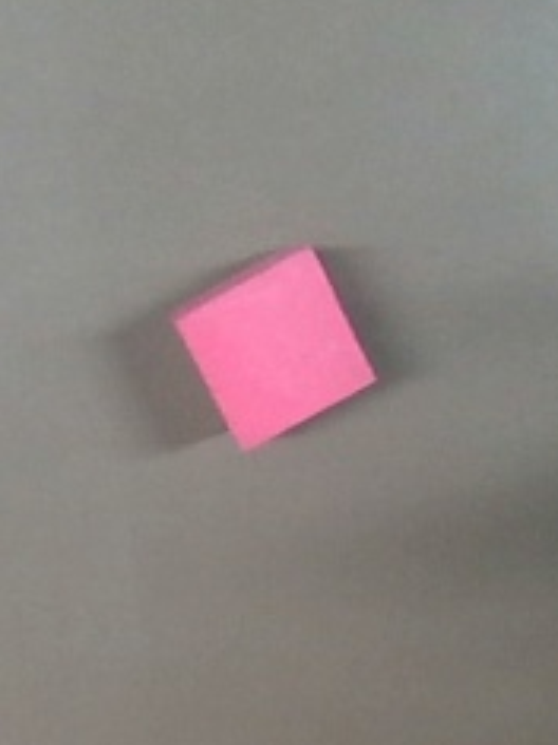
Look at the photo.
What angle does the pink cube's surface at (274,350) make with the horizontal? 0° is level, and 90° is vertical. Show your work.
Normal (right, down, forward): (0.11, 0.10, -0.99)
Up: (0.12, 0.10, -0.99)
Result: 0°.
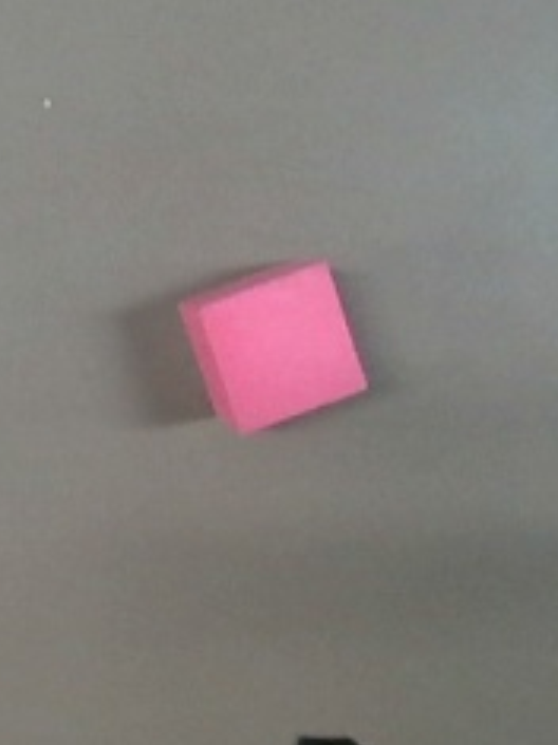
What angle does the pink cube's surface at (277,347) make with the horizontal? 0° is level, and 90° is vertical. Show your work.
Normal (right, down, forward): (0.20, 0.09, -0.97)
Up: (0.21, 0.10, -0.97)
Result: 0°.
